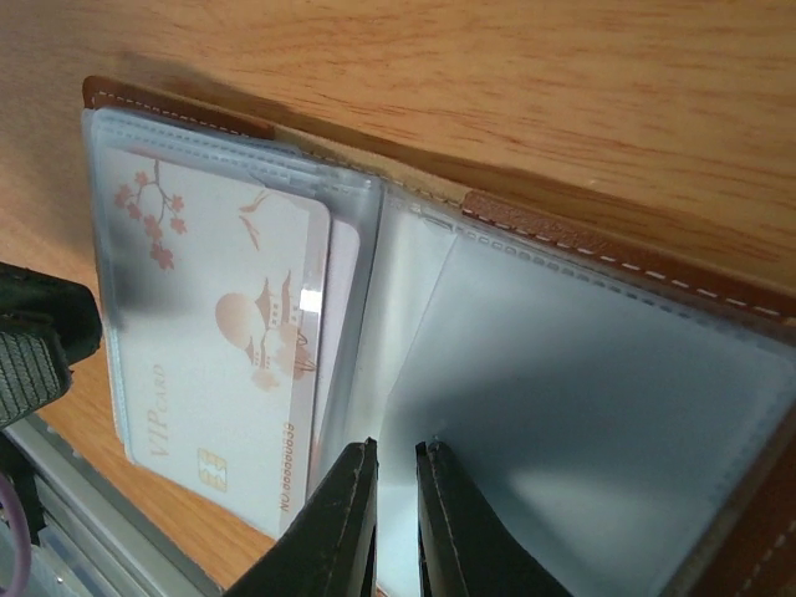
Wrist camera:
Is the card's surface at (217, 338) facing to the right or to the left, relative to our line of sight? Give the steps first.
Normal (right, down, forward): x=-0.45, y=0.31, z=-0.84
Result: left
